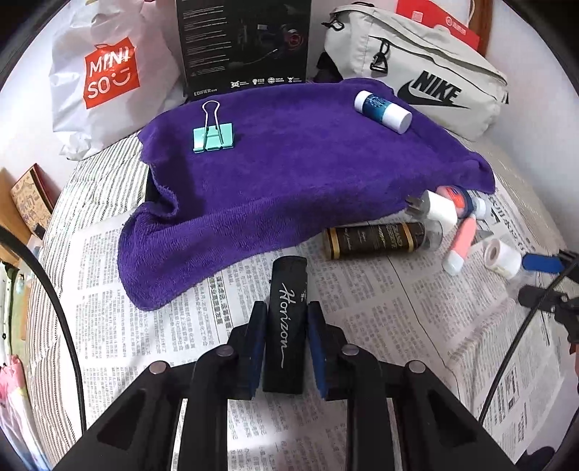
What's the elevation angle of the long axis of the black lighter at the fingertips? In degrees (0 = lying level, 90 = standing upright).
4 degrees.

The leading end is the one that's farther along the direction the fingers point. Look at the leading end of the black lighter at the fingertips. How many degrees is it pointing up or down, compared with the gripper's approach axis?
42 degrees up.

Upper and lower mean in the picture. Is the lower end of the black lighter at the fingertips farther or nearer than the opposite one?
Nearer.

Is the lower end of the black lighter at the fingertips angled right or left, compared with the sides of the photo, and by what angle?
3 degrees left.

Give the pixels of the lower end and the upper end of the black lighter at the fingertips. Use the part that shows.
(283, 393) and (291, 255)

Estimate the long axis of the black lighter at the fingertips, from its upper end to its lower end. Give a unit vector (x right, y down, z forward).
x=-0.05, y=0.80, z=-0.60

